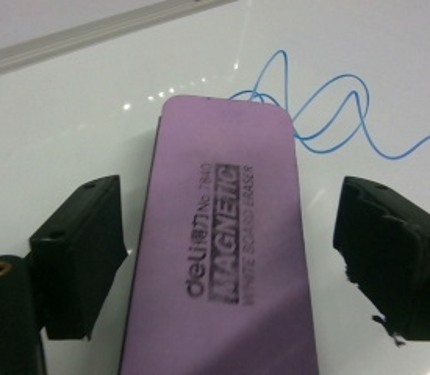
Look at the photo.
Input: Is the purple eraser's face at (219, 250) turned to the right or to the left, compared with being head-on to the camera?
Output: to the right
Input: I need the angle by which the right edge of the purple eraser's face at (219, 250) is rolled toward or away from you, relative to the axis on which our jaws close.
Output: 4° away from me
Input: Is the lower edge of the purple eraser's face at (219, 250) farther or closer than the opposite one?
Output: closer
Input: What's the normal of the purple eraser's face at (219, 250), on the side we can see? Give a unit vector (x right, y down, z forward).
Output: (0.12, -0.53, -0.84)
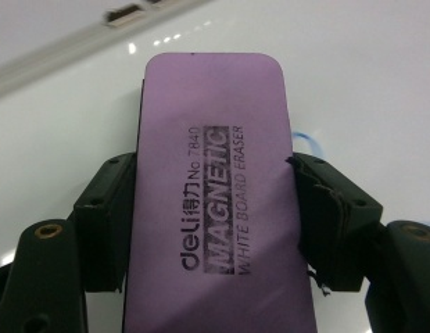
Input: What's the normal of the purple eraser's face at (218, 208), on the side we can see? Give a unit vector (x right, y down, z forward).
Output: (0.08, -0.37, -0.92)
